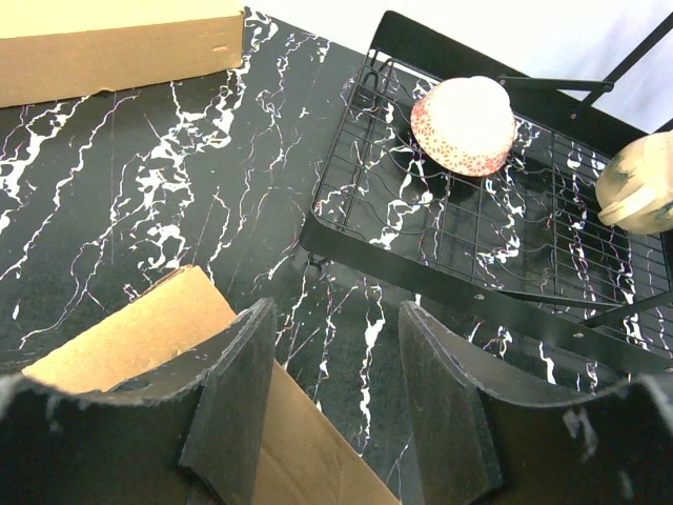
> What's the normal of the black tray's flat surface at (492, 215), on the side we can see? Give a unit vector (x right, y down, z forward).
x=0.26, y=-0.43, z=-0.86
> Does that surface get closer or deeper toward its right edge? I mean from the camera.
deeper
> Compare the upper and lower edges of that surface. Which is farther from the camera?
upper
